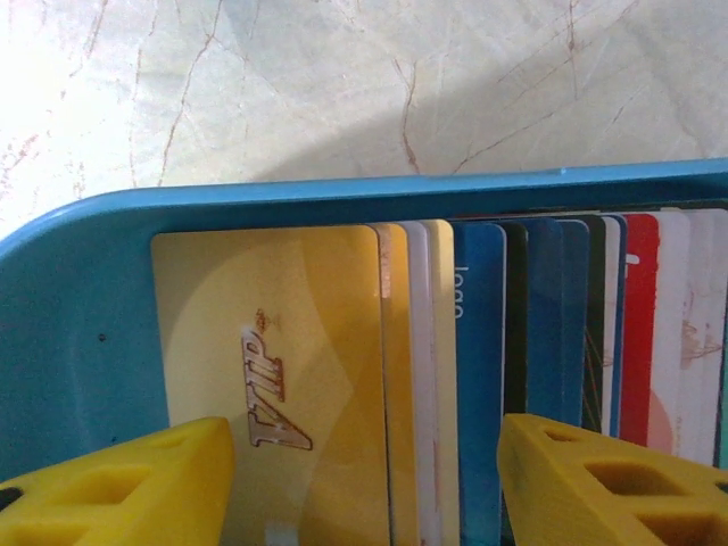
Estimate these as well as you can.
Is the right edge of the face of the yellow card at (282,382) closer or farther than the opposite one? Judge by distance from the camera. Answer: closer
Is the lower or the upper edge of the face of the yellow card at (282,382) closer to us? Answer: upper
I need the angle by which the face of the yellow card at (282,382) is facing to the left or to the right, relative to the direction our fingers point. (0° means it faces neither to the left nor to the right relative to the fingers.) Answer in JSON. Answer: {"direction": "left", "degrees": 8}
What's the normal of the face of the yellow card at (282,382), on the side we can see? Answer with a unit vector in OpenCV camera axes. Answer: [-0.12, 0.12, -0.99]
